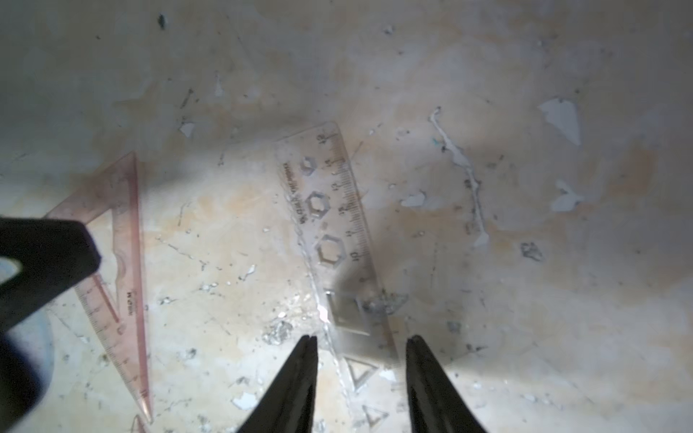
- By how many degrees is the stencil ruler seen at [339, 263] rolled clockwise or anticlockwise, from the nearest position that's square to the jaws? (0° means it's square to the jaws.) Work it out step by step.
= Ends: upper [300, 130]; lower [388, 424]
Axis, lower to upper (right, down, forward): [-0.30, -0.95, -0.07]
Fingers: [0.04, -0.46, 0.88]
Result: Anticlockwise by 19°
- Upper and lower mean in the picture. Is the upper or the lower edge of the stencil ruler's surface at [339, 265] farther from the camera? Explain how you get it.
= Normal (right, down, forward): [-0.17, 0.12, -0.98]
Result: The lower edge
